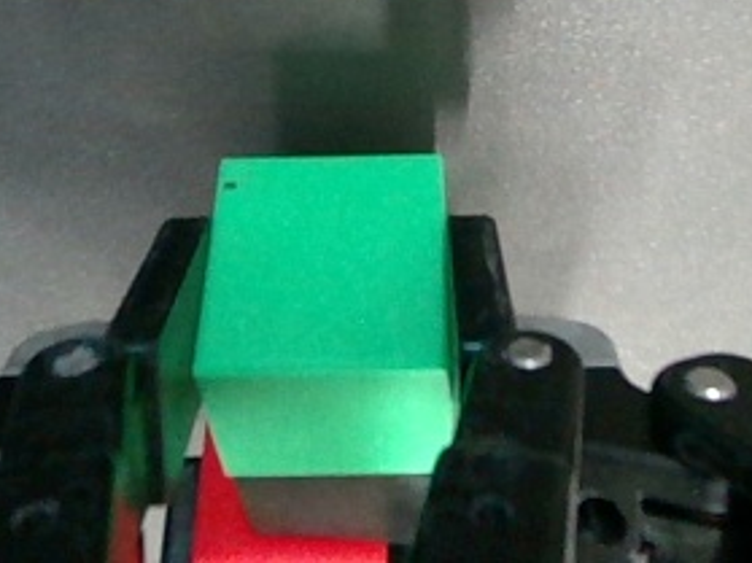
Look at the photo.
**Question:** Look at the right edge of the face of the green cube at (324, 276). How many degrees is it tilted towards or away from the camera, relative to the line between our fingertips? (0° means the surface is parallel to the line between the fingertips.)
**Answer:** Towards by 3 degrees

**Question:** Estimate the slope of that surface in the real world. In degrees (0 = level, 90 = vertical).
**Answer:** 87 degrees

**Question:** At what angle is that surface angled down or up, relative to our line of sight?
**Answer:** Up by 33 degrees

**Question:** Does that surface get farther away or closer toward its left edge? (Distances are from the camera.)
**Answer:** Farther away

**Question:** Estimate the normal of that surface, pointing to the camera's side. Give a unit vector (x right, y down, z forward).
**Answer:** [-0.09, -0.53, -0.84]

